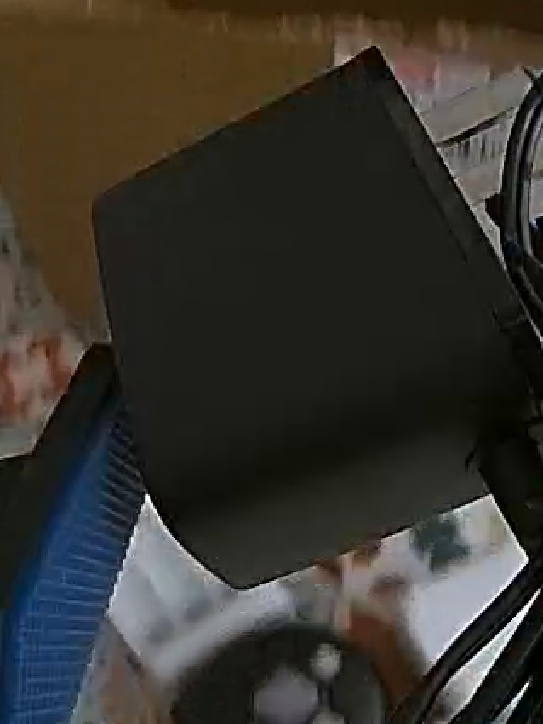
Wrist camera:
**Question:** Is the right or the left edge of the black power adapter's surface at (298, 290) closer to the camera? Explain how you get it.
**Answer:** Normal (right, down, forward): x=-0.36, y=-0.42, z=-0.83
Result: Right.

